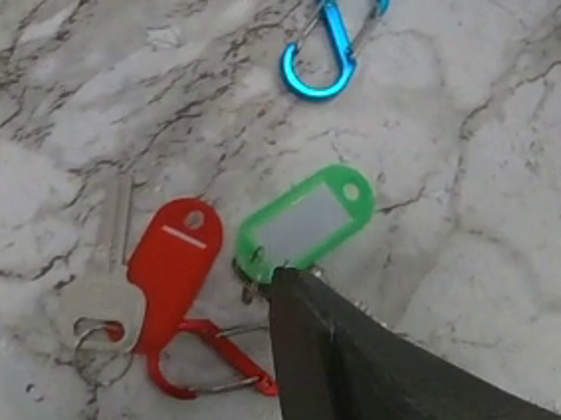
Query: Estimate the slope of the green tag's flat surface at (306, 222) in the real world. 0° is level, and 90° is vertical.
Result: 3°
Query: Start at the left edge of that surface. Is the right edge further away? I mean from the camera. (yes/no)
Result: yes
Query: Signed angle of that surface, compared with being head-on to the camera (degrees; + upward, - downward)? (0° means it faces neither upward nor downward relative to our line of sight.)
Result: 10
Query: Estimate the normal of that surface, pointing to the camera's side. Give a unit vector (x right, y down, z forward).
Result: [0.32, -0.17, -0.93]
